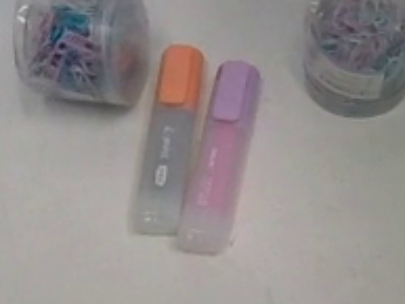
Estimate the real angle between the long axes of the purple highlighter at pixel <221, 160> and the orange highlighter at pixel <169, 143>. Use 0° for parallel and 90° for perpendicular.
5°

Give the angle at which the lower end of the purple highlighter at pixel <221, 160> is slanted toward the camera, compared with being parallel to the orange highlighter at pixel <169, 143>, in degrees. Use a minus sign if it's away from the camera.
-1

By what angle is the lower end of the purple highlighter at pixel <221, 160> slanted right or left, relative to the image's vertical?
left by 13°

